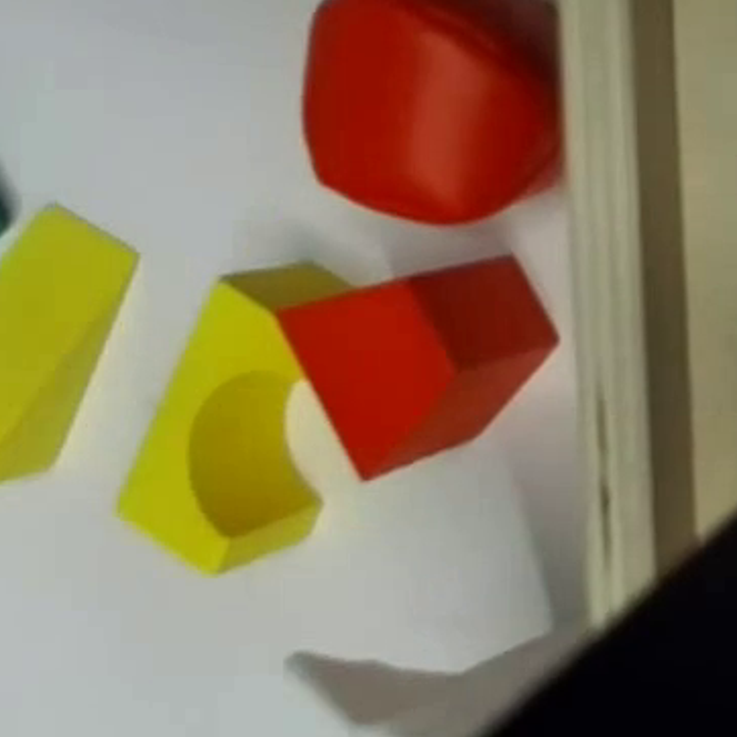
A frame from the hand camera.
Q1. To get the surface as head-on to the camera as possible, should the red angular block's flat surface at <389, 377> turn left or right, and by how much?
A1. Turn it 33 degrees right

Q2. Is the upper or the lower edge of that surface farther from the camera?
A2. Lower

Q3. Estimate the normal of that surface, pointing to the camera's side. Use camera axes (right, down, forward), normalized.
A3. x=-0.55, y=0.12, z=-0.82

